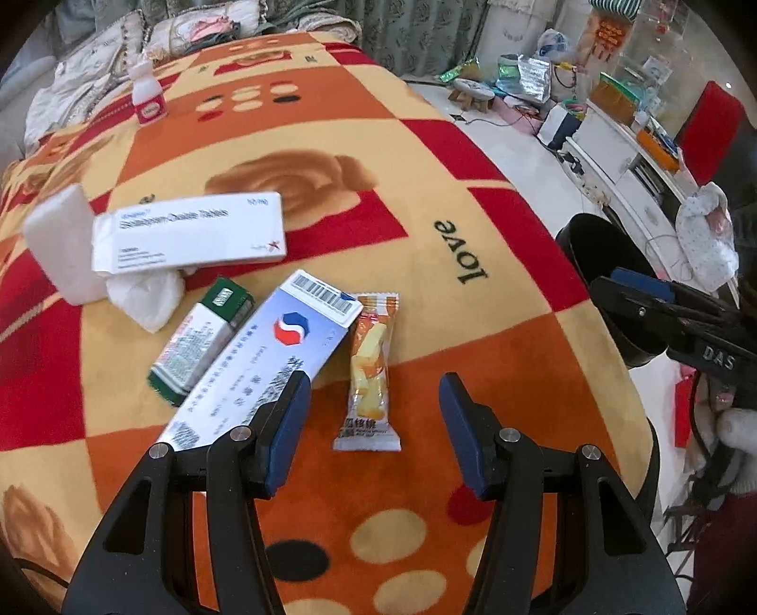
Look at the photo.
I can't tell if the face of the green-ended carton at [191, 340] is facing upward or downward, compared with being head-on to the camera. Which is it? Up
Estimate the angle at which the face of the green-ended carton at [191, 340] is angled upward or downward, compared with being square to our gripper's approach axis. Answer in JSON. {"direction": "up", "degrees": 41}
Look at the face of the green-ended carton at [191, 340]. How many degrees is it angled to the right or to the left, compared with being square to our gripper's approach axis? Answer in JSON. {"direction": "right", "degrees": 10}
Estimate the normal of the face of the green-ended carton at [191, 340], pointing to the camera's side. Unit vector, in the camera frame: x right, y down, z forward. x=0.15, y=-0.44, z=-0.88
